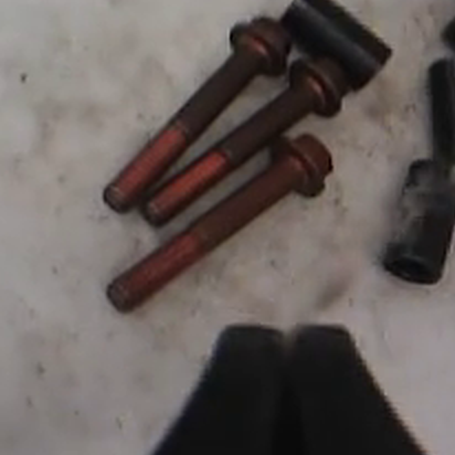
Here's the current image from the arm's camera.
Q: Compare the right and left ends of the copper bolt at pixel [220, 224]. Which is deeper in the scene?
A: Right
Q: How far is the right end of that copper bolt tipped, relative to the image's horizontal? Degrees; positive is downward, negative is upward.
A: -37
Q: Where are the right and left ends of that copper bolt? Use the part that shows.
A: [324, 146] and [113, 305]
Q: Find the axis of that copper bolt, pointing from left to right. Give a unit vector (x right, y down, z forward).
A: [0.73, -0.55, 0.40]
